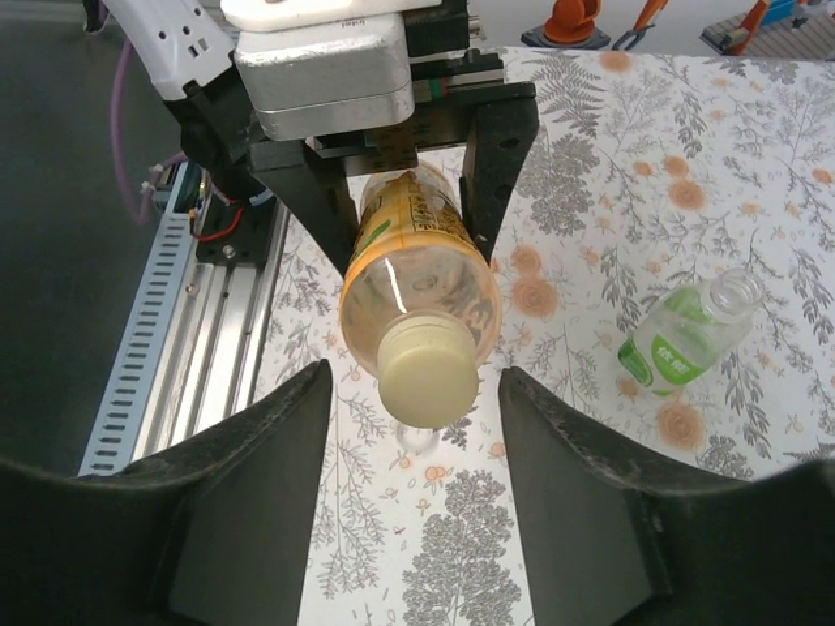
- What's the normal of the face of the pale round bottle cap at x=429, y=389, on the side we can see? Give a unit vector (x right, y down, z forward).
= [0.11, 0.42, -0.90]
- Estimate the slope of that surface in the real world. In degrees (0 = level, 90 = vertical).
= 51°
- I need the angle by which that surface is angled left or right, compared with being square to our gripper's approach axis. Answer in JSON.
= {"direction": "right", "degrees": 8}
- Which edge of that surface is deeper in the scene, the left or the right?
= the right edge
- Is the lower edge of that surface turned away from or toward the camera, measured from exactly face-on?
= away
